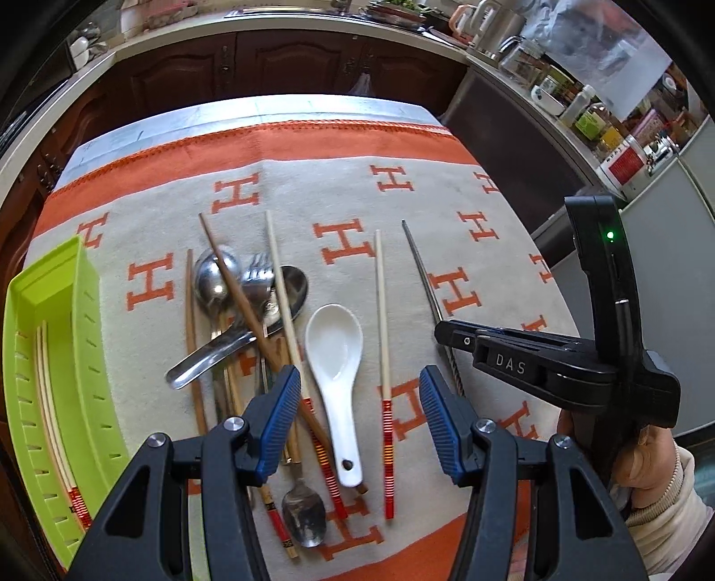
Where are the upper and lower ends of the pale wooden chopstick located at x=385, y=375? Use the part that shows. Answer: x=376, y=229 and x=389, y=519
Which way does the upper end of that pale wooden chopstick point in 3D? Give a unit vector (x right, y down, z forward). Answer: (-0.02, -0.88, 0.48)
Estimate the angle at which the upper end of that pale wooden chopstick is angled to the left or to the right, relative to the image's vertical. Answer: left by 2°
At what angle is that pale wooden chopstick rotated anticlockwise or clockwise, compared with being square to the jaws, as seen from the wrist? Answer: anticlockwise by 1°
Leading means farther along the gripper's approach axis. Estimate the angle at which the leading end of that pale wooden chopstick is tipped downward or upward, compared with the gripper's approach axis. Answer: up by 49°
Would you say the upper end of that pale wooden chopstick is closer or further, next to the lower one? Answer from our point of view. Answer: further
